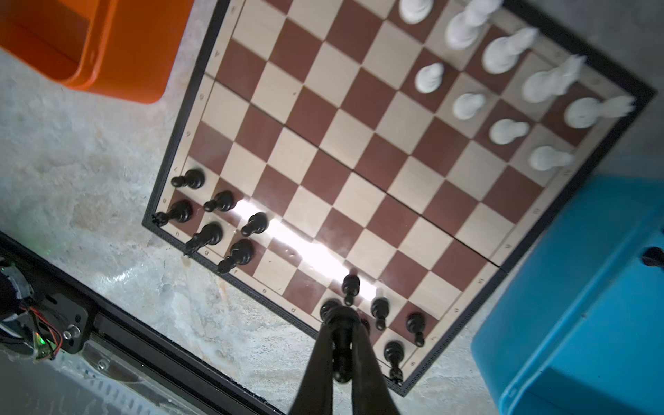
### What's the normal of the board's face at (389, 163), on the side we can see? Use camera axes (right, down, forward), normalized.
[-0.16, 0.22, -0.96]

